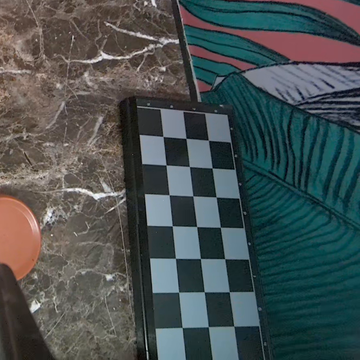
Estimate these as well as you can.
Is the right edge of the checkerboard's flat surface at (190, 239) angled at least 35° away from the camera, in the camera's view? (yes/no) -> yes
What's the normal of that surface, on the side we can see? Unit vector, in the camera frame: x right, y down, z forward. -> x=0.72, y=-0.07, z=-0.69
